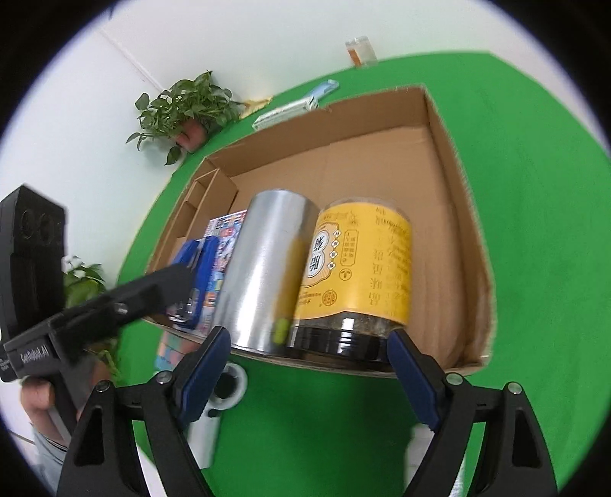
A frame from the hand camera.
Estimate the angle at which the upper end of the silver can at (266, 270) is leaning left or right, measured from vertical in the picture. 16 degrees right.
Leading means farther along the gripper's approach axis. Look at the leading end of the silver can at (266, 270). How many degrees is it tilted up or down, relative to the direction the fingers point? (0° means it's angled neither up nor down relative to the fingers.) 50 degrees up.
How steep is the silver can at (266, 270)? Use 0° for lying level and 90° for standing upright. 1 degree.
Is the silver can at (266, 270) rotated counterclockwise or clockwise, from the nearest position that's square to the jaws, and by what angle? 15 degrees clockwise.
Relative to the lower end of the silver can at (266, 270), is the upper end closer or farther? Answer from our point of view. Farther.
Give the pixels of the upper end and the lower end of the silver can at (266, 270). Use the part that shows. (291, 191) and (245, 350)
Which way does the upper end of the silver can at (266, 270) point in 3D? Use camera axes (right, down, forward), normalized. x=0.20, y=-0.86, z=0.47
